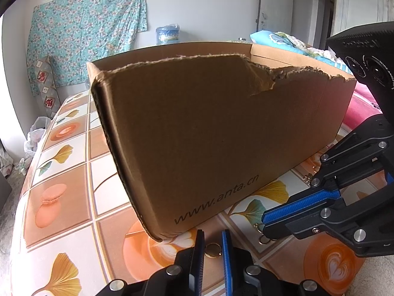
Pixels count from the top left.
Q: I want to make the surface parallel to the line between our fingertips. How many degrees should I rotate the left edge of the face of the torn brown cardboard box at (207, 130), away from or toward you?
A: turn it away from me by 35 degrees
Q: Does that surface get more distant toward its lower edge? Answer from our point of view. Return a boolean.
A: true
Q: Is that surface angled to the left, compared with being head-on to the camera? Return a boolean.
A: false
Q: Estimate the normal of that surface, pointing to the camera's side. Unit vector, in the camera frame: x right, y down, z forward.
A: [0.52, 0.50, -0.69]
